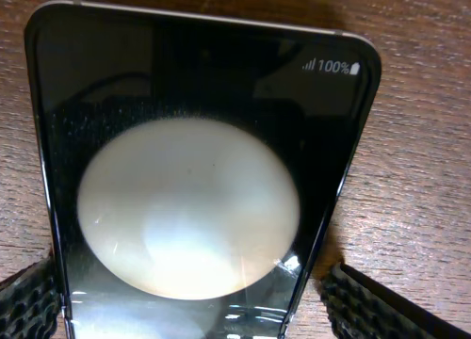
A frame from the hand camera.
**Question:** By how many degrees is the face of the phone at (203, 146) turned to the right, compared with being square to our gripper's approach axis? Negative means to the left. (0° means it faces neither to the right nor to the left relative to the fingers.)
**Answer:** 0

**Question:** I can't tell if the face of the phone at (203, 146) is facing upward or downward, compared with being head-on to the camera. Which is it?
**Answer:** Down.

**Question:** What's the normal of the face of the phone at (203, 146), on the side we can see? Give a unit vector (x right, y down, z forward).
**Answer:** x=0.11, y=0.34, z=-0.93

